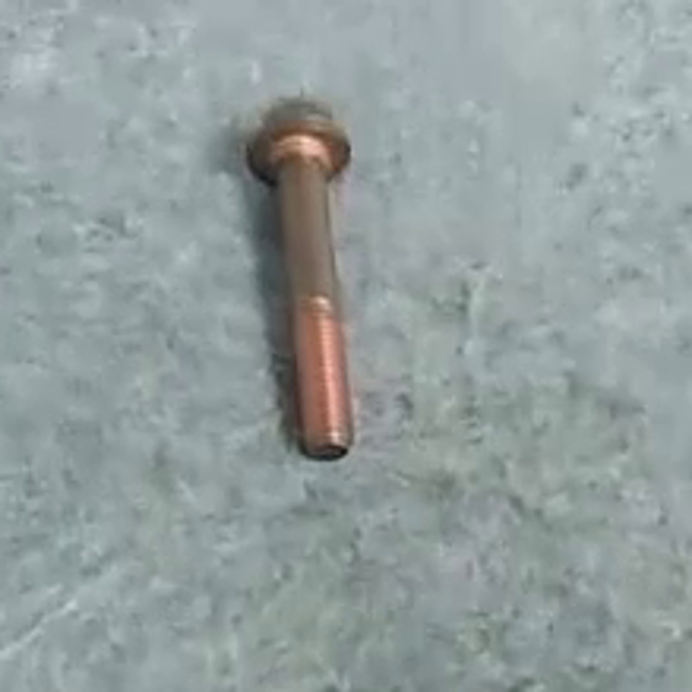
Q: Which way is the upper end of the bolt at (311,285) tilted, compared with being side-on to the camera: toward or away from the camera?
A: away
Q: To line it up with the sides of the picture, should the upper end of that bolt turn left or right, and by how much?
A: turn it right by 6°
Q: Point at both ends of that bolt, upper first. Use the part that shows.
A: (293,99) and (328,457)
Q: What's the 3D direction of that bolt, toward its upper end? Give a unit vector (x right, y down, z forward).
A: x=-0.08, y=-0.83, z=0.55
